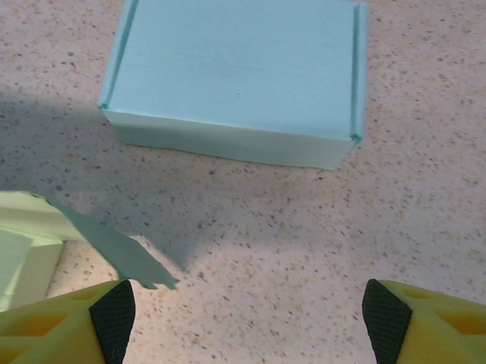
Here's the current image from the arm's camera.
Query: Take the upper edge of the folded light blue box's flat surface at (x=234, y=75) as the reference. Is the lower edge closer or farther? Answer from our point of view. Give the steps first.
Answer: Normal (right, down, forward): (0.03, -0.26, -0.96)
Result: closer
